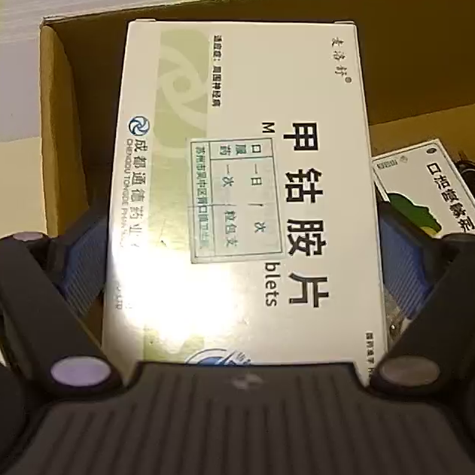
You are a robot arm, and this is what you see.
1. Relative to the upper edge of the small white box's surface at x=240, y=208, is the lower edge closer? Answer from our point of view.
Yes
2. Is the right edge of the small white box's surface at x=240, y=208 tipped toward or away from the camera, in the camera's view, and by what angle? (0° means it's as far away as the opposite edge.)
2° away from the camera
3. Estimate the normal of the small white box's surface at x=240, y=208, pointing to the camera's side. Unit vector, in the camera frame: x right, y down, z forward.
[0.03, -0.27, -0.96]
